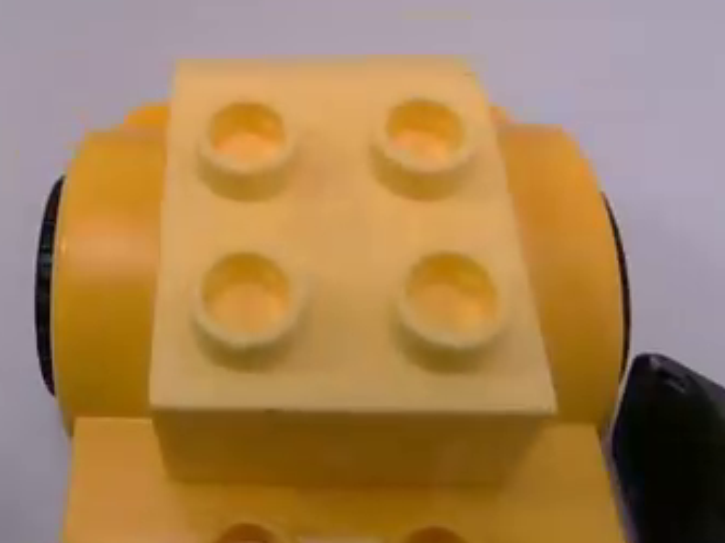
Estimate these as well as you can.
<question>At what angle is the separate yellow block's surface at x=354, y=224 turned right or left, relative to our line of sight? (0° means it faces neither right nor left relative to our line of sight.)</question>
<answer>6° right</answer>
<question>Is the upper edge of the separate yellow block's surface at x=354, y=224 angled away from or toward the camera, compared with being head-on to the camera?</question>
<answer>Away</answer>
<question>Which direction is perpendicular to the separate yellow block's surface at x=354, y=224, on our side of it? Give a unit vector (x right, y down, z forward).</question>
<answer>[0.10, -0.44, -0.89]</answer>
